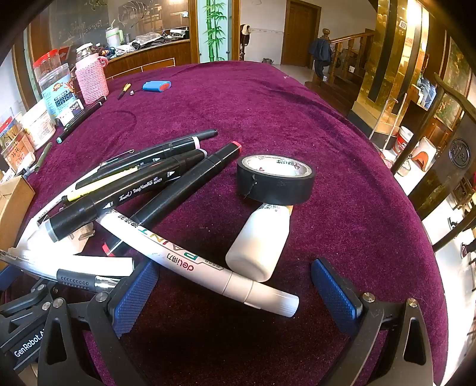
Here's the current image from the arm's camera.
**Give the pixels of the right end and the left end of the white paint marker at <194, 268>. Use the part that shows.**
<297, 308> and <100, 212>

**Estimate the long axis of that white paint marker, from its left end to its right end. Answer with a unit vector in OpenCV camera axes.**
[0.92, 0.37, -0.12]

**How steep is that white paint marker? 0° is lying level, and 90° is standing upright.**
7 deg

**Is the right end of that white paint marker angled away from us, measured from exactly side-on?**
no

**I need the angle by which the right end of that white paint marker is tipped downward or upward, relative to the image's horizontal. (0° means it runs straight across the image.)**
26 deg down

